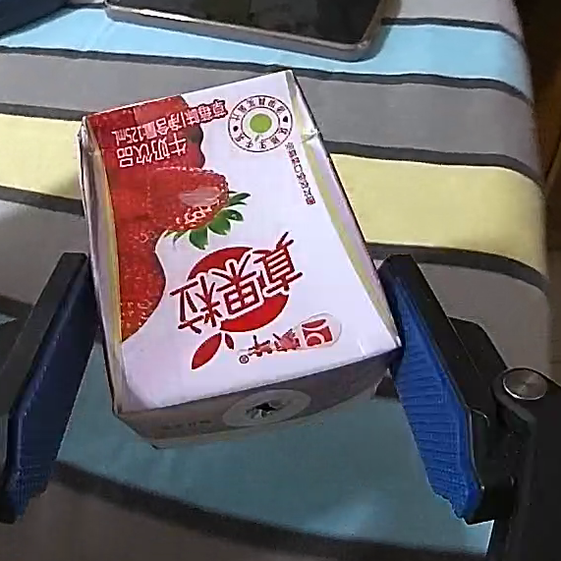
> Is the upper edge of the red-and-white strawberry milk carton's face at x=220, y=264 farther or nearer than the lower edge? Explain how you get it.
Normal (right, down, forward): x=-0.03, y=-0.47, z=-0.88
Result: Farther
